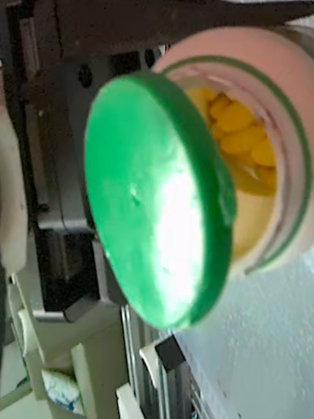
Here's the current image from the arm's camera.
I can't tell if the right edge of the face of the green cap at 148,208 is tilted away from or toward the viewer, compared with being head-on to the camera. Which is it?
toward the viewer

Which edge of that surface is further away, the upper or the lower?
the lower edge

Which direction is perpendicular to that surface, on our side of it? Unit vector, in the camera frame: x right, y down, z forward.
[-0.76, 0.31, -0.58]

